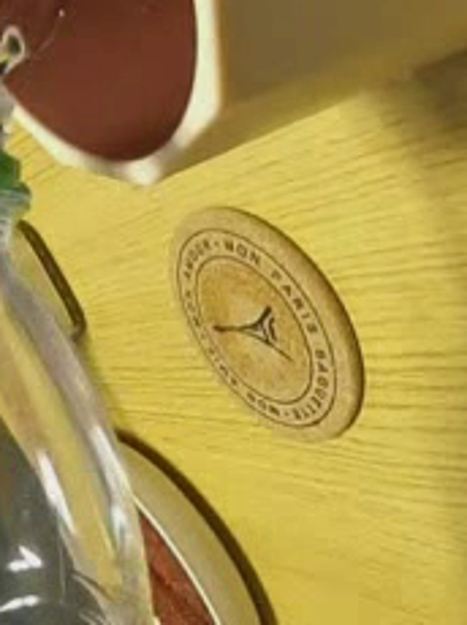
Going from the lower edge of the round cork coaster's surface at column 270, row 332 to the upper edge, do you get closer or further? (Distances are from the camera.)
closer

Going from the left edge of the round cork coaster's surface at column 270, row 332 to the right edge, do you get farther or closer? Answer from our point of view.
closer

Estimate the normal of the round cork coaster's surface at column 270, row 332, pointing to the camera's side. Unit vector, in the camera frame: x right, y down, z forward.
(-0.77, 0.46, -0.45)

